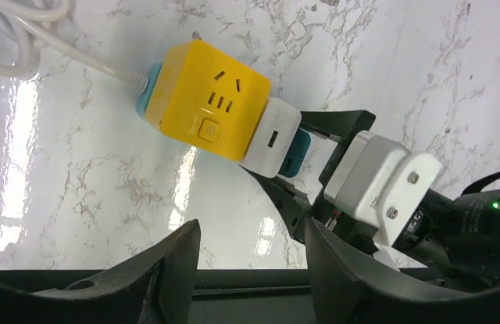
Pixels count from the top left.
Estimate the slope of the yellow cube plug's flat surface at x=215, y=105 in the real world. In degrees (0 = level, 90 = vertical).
4°
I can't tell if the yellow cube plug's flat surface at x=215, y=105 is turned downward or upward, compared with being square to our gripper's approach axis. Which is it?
upward
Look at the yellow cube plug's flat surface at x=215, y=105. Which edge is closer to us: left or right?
the left edge
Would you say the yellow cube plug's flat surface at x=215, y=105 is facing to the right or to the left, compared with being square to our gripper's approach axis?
to the right
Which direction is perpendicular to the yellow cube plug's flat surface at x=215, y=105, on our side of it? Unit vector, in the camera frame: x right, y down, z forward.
x=0.48, y=0.24, z=-0.85
